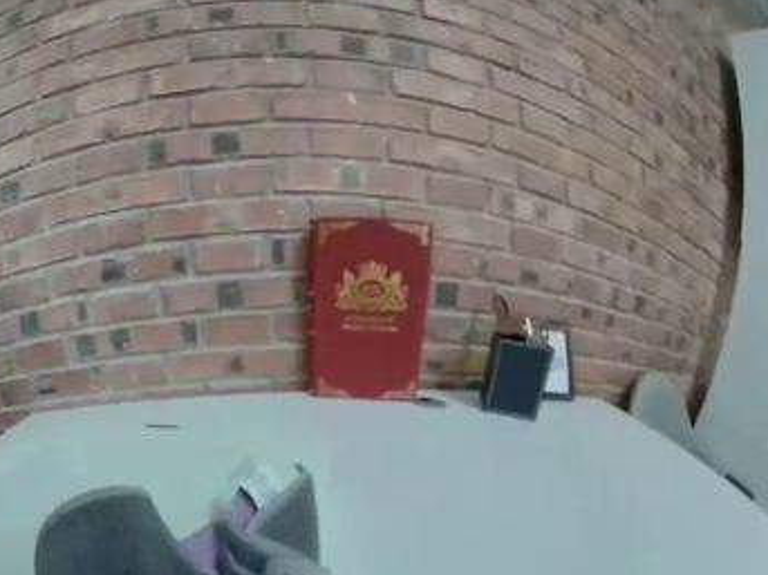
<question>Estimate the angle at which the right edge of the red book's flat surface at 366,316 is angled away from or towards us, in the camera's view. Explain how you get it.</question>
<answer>Normal (right, down, forward): [0.11, 0.01, -0.99]
Result: away by 4 deg</answer>
